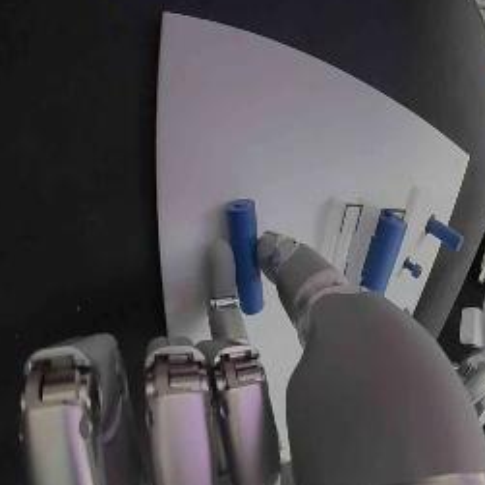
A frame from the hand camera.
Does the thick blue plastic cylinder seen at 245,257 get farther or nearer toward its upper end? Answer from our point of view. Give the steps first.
Ends: upper 238,199; lower 253,314
Axis, lower to upper (right, down, forward): (-0.15, -0.90, -0.42)
Result: nearer
